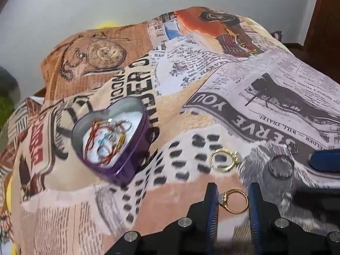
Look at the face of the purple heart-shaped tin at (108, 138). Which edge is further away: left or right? the left edge
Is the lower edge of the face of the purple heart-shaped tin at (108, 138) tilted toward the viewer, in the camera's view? yes
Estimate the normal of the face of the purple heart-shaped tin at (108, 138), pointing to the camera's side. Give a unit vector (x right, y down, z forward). (-0.18, -0.67, -0.72)
